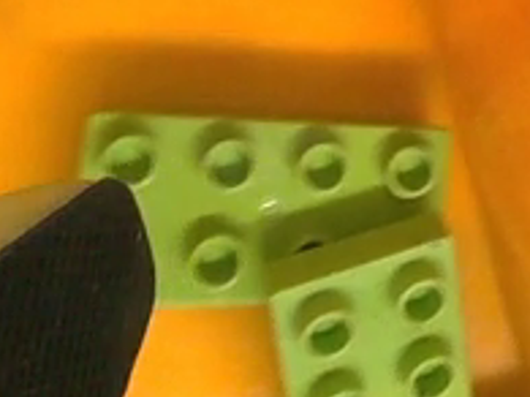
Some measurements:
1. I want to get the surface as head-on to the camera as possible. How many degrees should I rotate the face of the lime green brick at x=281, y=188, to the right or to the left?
Turn it 6 deg to the left.
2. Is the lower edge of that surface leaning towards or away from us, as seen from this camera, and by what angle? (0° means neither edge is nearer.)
5 deg away from us.
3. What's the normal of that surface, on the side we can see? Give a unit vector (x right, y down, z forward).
(0.09, 0.09, -0.99)
